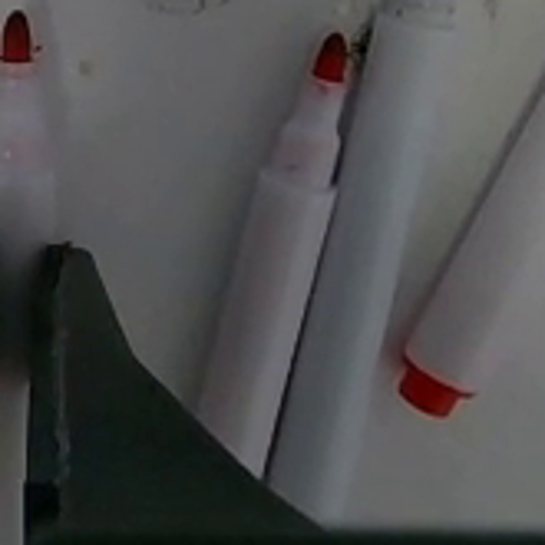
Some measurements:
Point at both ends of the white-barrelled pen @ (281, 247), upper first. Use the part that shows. (336, 34) and (223, 464)
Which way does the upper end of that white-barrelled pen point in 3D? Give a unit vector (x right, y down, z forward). x=0.24, y=-0.90, z=-0.35
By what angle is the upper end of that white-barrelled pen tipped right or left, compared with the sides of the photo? Right by 15 deg.
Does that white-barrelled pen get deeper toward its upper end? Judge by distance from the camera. No.
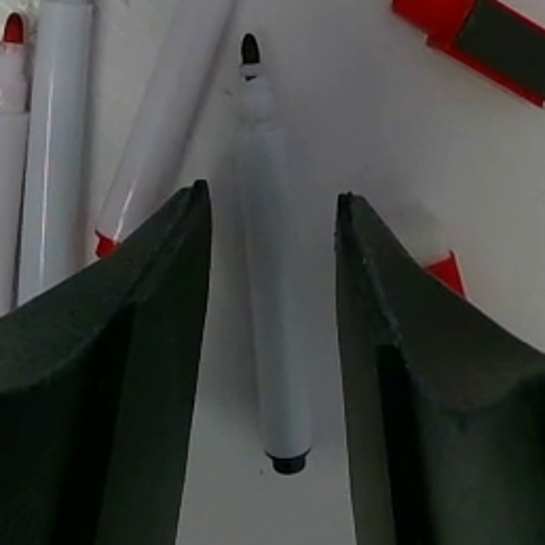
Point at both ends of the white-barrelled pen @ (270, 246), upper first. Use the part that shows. (252, 34) and (290, 474)
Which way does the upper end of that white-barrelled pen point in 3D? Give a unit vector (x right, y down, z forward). x=-0.09, y=-0.92, z=-0.37
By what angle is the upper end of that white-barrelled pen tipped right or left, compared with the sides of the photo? Left by 5 deg.
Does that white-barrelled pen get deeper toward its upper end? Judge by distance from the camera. No.
